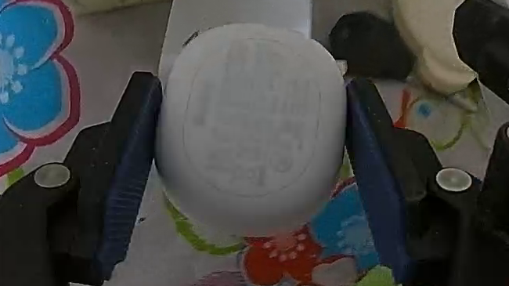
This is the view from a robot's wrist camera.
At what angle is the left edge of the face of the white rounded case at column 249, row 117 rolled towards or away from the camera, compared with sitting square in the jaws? Away by 2°.
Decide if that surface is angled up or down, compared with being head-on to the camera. Up.
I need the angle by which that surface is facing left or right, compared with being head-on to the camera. Left by 1°.
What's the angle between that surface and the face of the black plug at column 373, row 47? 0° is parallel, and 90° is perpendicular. 4°.
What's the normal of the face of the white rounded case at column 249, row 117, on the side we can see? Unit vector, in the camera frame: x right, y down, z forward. (-0.01, -0.26, -0.97)
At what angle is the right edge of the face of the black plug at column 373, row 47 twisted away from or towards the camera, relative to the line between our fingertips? Away by 1°.
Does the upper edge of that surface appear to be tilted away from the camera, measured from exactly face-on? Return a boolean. True
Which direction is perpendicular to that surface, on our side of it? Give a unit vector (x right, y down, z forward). (0.04, -0.21, -0.98)
